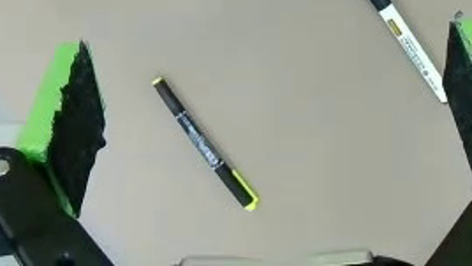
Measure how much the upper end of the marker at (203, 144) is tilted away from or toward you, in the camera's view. Toward by 8 degrees
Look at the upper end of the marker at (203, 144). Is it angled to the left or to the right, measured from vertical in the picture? Left
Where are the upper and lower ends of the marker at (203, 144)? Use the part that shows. (154, 79) and (254, 208)
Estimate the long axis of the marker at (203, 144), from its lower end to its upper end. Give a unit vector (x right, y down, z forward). [-0.59, -0.79, -0.16]
